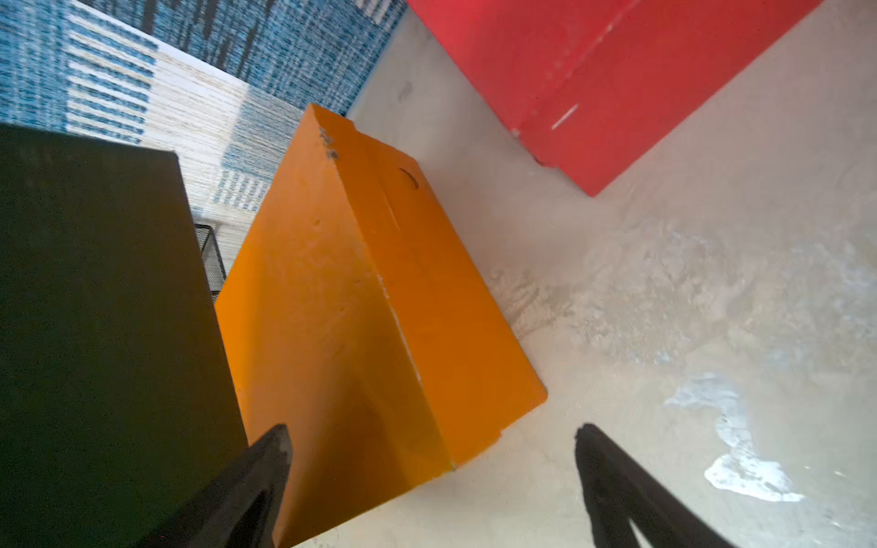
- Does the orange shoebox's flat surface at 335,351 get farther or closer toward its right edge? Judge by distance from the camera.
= closer
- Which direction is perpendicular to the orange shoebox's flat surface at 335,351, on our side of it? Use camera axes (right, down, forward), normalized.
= (-0.63, -0.05, -0.77)
